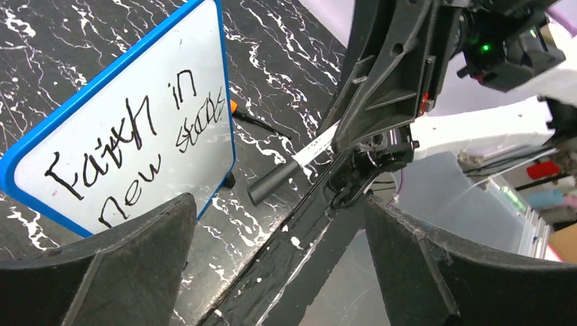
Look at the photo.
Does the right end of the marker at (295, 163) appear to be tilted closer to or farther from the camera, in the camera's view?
Farther.
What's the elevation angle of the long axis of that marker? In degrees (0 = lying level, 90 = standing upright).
5 degrees.
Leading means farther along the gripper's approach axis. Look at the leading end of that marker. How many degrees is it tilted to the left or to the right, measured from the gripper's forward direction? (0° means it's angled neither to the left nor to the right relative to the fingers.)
Right by 46 degrees.
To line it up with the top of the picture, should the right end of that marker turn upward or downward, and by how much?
Turn it down by 38 degrees.
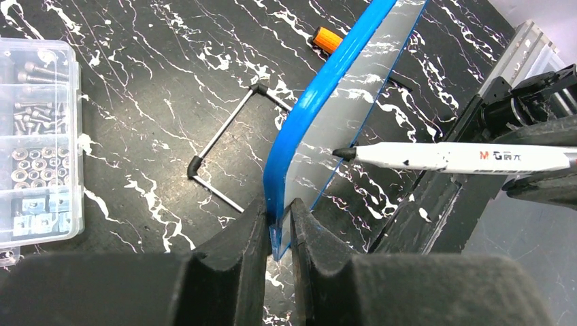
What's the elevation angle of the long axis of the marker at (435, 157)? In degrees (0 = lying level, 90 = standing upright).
15 degrees.
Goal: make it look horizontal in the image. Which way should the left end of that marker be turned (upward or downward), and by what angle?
Turn it down by 2 degrees.
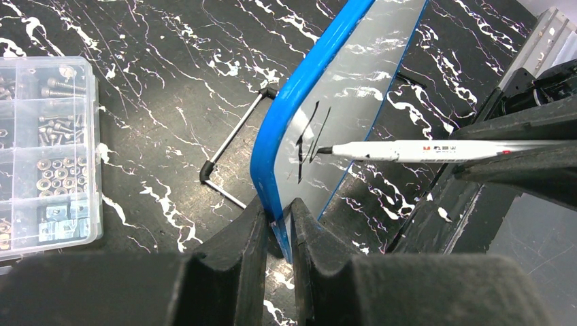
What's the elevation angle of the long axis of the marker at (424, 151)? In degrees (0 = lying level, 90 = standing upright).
18 degrees.
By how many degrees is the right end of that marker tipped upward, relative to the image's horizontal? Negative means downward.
2
